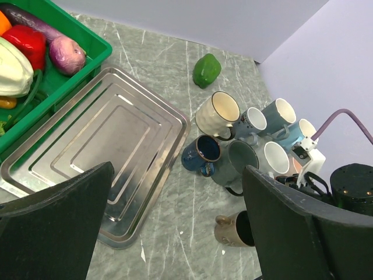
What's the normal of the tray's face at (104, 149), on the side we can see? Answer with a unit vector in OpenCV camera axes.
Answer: x=0.49, y=-0.44, z=-0.76
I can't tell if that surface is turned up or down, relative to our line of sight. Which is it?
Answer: up
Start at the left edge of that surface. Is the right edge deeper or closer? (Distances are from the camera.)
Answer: deeper
